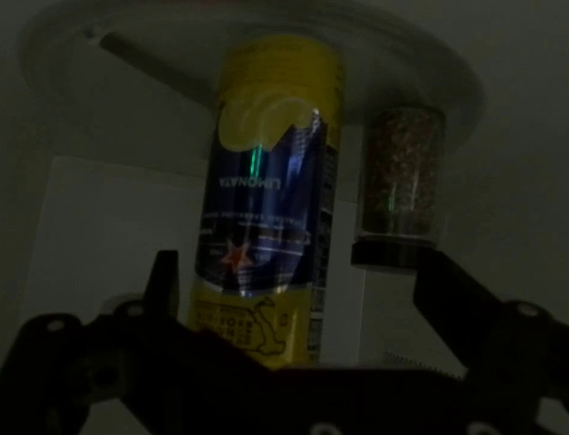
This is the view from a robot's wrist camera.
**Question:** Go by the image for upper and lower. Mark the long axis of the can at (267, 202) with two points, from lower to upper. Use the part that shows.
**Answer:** (250, 364) and (286, 34)

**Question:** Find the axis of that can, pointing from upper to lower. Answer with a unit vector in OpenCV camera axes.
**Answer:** (-0.10, 0.98, -0.18)

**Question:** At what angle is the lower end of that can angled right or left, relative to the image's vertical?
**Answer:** 6° left

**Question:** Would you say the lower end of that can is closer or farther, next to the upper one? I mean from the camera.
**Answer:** closer

